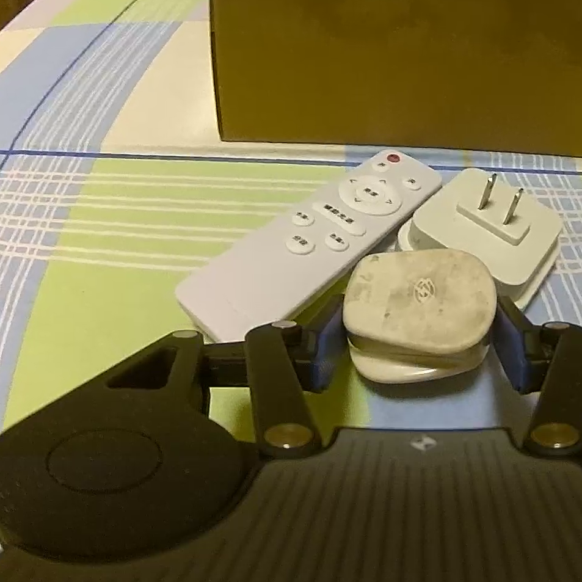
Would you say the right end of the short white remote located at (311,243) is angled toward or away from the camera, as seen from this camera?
away
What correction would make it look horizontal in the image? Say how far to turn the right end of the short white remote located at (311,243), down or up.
turn it down by 37 deg
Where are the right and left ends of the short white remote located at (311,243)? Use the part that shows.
(428,157) and (197,329)
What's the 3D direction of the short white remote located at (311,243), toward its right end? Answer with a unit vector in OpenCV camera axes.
[0.69, -0.55, 0.47]
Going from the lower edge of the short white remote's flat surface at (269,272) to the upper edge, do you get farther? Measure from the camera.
yep
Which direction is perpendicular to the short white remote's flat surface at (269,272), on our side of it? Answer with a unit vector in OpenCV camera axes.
[0.00, -0.62, -0.79]
